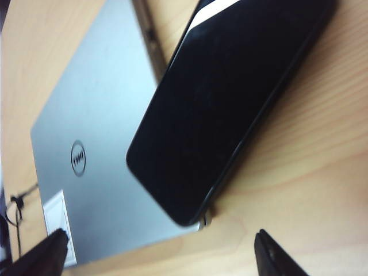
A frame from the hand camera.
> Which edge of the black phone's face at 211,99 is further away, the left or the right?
Left.
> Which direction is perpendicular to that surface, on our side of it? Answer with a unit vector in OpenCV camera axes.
x=-0.58, y=-0.03, z=-0.81
